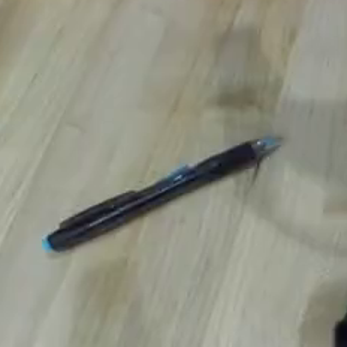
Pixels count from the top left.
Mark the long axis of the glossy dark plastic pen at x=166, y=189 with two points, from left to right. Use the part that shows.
x=43, y=244 and x=279, y=139

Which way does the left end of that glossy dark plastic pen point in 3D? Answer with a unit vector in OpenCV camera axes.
(-0.90, 0.42, 0.08)

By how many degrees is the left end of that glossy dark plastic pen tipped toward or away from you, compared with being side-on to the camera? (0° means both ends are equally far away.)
away by 6°

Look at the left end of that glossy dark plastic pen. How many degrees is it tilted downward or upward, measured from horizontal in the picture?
down by 24°

